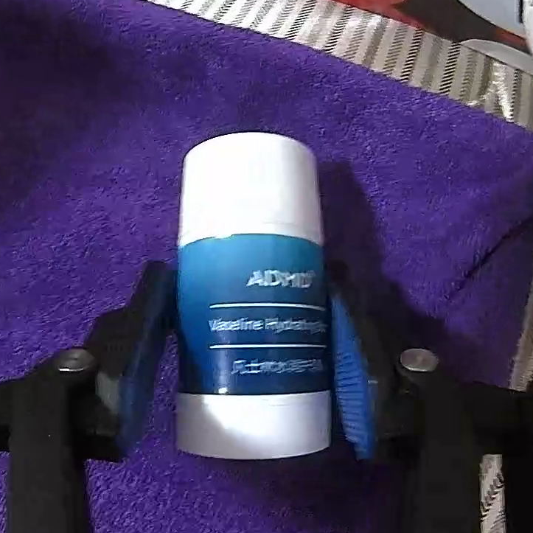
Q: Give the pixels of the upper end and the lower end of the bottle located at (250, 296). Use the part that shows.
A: (247, 133) and (252, 459)
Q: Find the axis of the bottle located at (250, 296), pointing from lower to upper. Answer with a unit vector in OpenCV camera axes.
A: [-0.03, -0.97, 0.23]
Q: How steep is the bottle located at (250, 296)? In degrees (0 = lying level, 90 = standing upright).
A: 1°
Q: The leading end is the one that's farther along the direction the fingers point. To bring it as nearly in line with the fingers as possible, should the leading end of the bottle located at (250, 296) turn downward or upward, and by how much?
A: turn it downward by 48°
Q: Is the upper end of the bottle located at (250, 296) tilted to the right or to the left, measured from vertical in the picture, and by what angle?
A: to the left by 1°
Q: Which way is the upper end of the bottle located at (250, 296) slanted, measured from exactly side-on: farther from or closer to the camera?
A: farther from the camera
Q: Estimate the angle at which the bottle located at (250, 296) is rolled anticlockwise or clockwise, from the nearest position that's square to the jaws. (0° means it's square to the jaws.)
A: anticlockwise by 1°
